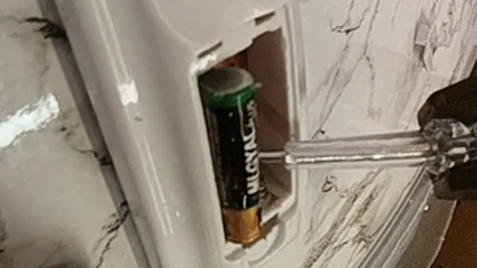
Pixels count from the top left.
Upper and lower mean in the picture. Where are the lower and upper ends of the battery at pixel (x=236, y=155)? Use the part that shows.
(x=244, y=245) and (x=223, y=66)

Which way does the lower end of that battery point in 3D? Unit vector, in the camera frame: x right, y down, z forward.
(0.11, 0.79, 0.60)

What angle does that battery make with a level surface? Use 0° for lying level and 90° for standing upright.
1 degree.

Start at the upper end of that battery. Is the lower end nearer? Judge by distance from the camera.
Nope.

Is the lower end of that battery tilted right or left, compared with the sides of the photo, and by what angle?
7 degrees right.

